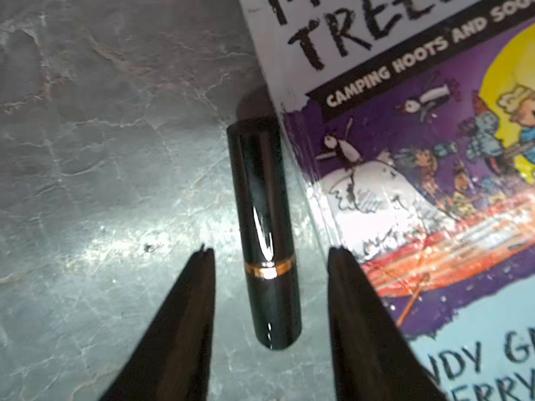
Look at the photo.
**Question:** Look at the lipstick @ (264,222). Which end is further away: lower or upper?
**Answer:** lower

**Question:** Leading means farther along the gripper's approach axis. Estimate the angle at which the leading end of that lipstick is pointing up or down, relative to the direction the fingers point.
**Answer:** 67° up

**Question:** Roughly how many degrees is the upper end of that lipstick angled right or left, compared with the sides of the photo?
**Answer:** 8° left

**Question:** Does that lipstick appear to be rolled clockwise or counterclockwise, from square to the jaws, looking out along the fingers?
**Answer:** counterclockwise

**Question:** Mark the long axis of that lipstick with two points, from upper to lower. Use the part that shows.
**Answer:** (250,118) and (281,349)

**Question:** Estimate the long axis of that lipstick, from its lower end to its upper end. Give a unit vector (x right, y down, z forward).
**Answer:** [-0.14, -0.92, -0.38]

